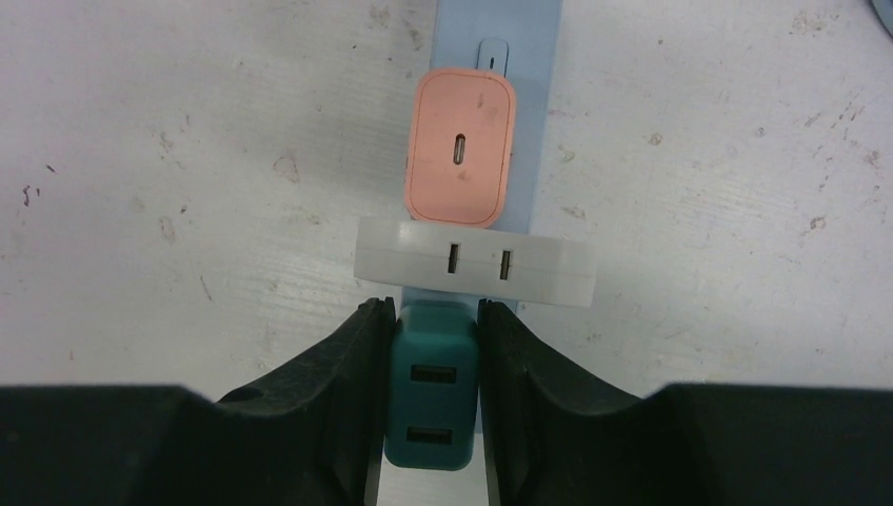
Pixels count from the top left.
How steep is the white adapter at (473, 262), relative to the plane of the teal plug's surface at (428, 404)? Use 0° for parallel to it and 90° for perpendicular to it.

1°

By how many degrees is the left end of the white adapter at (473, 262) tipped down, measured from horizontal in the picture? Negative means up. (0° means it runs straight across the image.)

-7

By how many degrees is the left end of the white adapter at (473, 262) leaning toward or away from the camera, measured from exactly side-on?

4° toward

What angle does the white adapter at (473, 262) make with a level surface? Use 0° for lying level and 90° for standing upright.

0°

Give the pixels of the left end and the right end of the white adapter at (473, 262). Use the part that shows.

(355, 248) and (596, 277)

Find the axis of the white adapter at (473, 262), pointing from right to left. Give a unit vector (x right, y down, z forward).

(-0.99, -0.12, 0.00)

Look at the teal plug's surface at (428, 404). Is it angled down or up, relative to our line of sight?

Down

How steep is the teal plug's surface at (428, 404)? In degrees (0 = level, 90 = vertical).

2°

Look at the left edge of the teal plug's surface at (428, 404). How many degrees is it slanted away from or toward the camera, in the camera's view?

3° away

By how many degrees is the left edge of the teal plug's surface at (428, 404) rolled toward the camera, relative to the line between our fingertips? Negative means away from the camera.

-1

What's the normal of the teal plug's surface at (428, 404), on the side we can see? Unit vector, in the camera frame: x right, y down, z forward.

(0.00, 0.14, -0.99)

